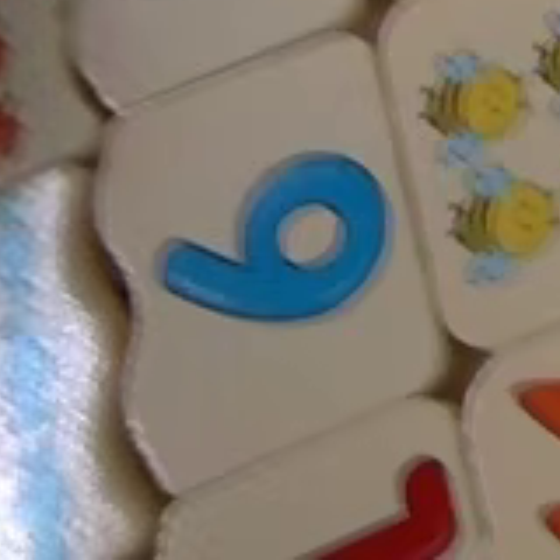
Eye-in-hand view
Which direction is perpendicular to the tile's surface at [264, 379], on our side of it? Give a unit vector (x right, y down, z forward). x=-0.41, y=-0.04, z=-0.91
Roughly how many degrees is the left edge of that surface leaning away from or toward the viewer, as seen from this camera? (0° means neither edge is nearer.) Away by 24°.
